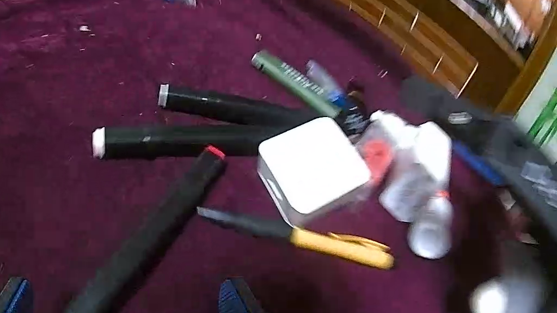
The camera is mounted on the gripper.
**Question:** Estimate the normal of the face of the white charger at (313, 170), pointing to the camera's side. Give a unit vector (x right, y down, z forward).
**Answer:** [0.17, -0.45, -0.88]

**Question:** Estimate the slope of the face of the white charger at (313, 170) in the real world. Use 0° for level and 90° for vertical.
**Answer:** 18°

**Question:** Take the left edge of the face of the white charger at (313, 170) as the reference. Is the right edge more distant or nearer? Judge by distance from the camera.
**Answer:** more distant

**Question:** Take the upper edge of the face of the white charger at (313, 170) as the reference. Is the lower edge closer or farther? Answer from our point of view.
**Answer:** closer

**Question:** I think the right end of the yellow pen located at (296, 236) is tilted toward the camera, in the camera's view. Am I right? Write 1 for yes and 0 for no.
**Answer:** 0

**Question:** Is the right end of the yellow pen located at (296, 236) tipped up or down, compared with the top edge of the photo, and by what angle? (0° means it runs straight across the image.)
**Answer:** 13° down

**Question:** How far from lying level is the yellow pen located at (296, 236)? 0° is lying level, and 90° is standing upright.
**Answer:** 3°

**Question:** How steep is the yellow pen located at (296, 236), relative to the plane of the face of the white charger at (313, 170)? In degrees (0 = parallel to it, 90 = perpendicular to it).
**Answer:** 9°

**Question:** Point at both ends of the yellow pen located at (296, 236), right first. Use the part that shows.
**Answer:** (394, 259) and (196, 212)

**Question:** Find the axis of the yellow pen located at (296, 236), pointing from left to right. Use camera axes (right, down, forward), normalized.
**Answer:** [0.94, 0.23, 0.24]

